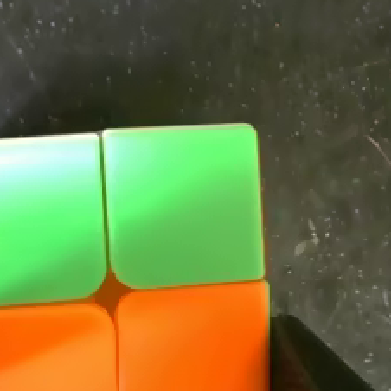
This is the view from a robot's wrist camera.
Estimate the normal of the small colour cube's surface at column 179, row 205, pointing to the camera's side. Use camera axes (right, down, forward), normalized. [0.24, 0.01, -0.97]
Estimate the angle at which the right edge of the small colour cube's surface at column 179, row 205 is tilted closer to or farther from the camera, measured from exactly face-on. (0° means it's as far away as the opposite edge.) 12° farther
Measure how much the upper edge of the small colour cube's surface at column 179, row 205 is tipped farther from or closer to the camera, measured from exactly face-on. 2° closer
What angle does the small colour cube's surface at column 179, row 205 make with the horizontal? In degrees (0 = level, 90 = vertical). 3°
